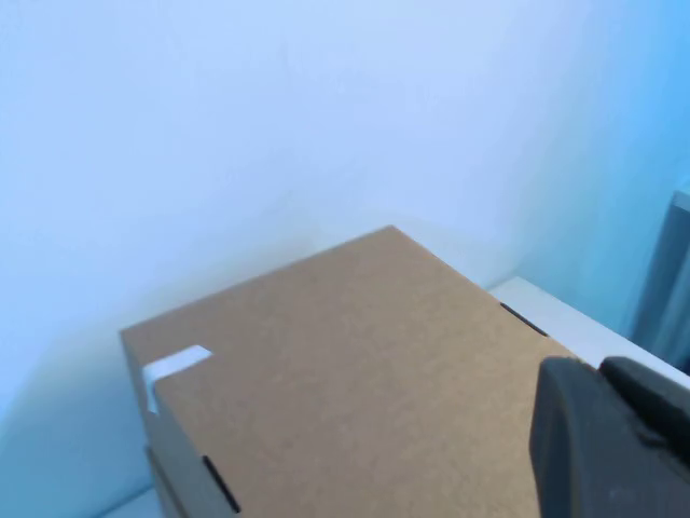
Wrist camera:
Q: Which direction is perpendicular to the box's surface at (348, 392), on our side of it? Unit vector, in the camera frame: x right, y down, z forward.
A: (-0.01, -0.81, -0.59)
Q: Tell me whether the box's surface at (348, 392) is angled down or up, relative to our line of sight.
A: Up
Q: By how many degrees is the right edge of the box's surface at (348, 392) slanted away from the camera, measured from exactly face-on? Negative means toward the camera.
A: -1
